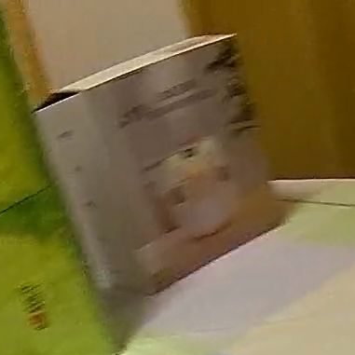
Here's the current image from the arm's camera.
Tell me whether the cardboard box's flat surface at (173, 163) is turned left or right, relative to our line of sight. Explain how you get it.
Normal (right, down, forward): (0.44, 0.01, -0.90)
Result: Right.

